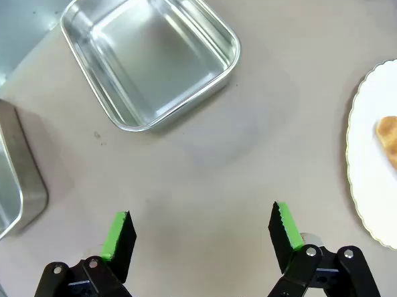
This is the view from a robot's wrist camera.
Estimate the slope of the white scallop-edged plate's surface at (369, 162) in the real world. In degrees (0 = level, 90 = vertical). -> 4°.
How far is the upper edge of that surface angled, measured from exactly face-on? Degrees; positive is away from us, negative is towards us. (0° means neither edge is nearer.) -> 2
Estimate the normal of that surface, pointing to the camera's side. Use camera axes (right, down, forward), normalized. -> (-0.04, -0.08, -1.00)
